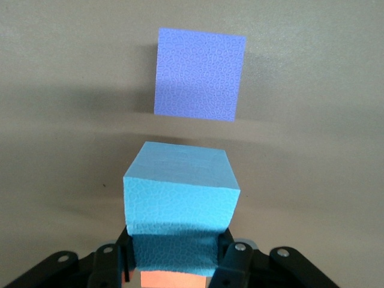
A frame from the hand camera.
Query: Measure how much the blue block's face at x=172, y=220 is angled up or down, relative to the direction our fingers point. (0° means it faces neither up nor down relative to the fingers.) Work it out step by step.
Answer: Normal (right, down, forward): [-0.01, 0.36, -0.93]
Fingers: [0.00, -0.11, 0.99]
Result: down by 15 degrees
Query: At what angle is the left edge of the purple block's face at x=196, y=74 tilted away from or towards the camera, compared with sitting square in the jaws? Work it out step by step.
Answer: Normal (right, down, forward): [0.01, 0.29, -0.96]
Line between the fingertips: [1.00, -0.01, 0.00]
Result: towards by 1 degree
